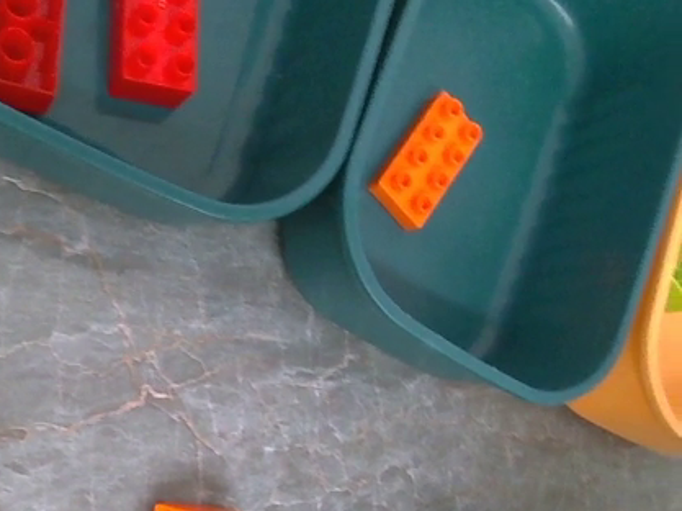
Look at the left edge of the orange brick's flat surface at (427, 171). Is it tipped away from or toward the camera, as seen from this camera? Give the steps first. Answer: Normal (right, down, forward): (0.54, -0.18, -0.82)
Result: toward
